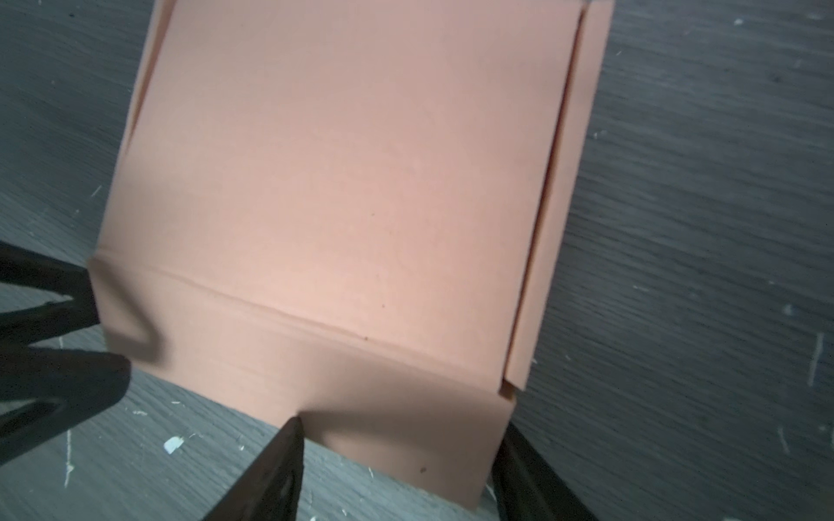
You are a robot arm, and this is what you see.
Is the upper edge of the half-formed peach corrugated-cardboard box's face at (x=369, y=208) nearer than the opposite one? No.
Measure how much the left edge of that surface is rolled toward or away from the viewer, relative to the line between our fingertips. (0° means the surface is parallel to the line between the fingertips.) Away by 12 degrees.
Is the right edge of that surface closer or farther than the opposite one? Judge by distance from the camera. Closer.
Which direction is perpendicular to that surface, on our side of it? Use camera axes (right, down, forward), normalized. (-0.13, -0.10, -0.99)
